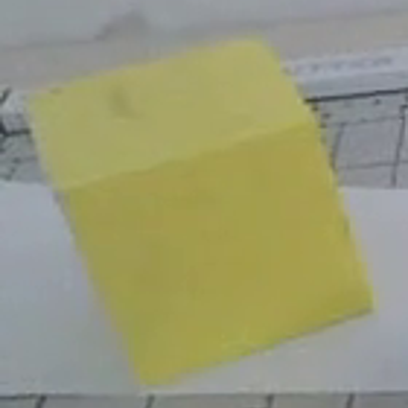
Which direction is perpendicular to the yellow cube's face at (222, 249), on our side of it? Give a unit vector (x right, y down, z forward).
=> x=0.19, y=0.43, z=-0.88
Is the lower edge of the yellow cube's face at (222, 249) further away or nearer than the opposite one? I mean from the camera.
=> Further away
